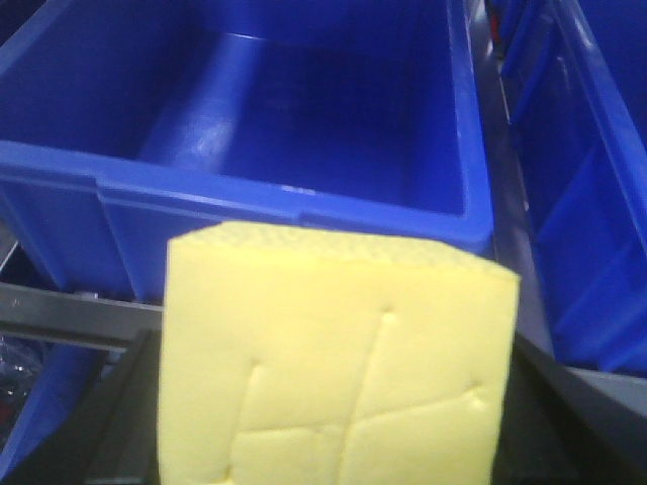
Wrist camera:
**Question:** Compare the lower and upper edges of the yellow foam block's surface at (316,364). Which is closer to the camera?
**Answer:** Upper

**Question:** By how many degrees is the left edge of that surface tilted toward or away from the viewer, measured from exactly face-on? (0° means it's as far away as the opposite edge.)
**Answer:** Toward by 3 degrees

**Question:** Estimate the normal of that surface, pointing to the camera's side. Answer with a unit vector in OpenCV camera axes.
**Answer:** [0.06, 0.17, -0.98]

